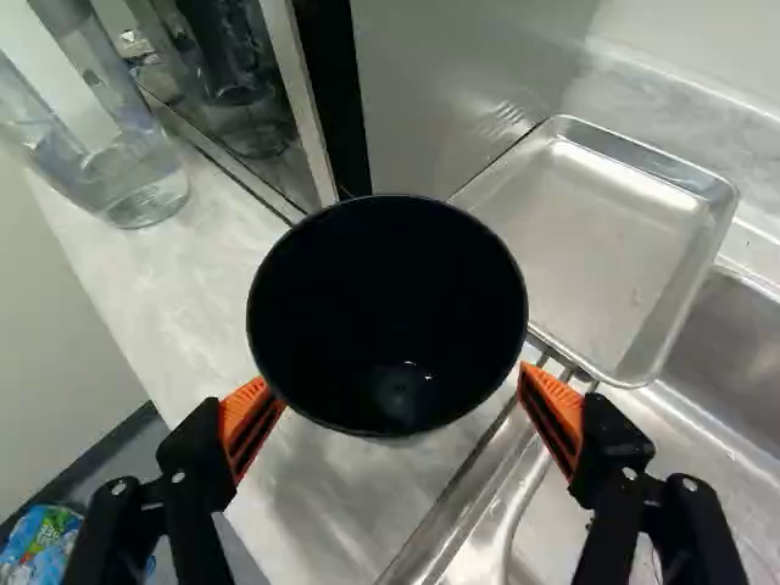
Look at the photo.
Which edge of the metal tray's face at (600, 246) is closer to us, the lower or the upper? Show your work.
Normal (right, down, forward): (-0.08, -0.55, -0.83)
Result: the lower edge
